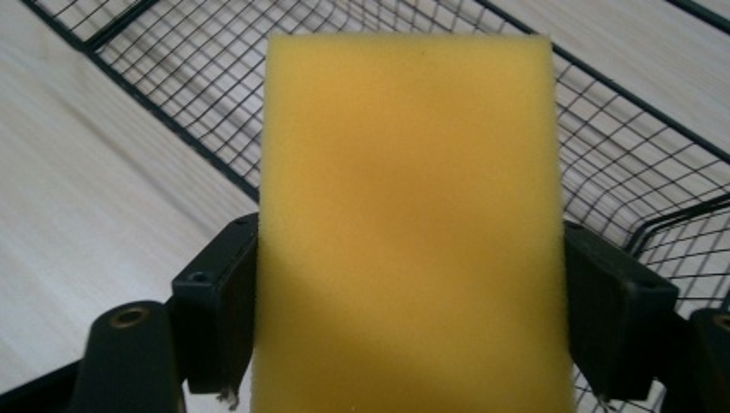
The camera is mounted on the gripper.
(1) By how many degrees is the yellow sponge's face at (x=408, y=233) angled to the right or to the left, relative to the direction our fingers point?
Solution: 0 deg
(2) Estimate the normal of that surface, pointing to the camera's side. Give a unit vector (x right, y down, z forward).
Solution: [0.01, -0.09, -1.00]
